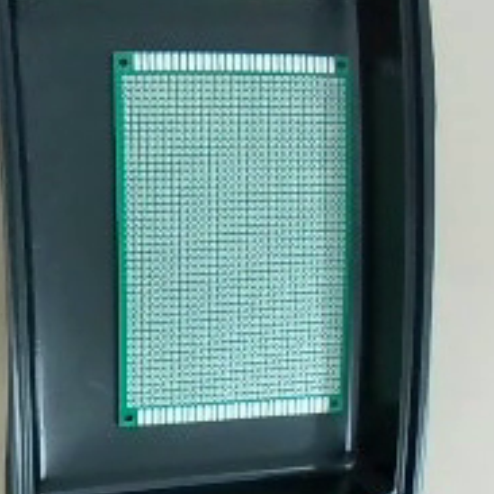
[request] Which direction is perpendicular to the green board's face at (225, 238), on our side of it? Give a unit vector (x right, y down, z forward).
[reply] x=0.35, y=0.12, z=-0.93
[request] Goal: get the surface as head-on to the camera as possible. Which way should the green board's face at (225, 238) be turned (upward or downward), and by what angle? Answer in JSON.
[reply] {"turn": "up", "degrees": 7}
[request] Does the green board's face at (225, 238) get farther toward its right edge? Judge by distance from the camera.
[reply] yes
